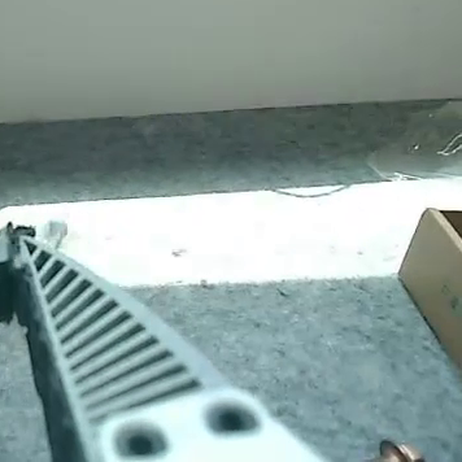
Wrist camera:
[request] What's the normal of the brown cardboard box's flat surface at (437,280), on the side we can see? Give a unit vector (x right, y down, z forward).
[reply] [-0.97, 0.01, -0.24]
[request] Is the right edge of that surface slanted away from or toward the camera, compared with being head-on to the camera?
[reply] Toward.
